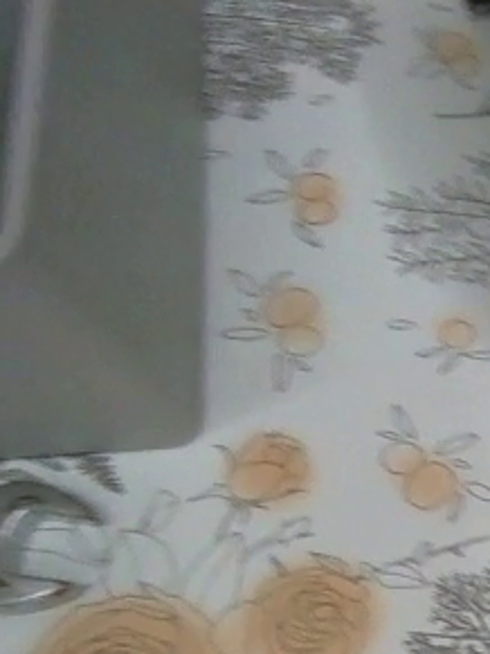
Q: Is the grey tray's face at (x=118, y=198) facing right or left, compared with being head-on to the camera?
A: right
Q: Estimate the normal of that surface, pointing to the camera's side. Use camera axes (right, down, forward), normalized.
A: (0.97, -0.03, -0.24)
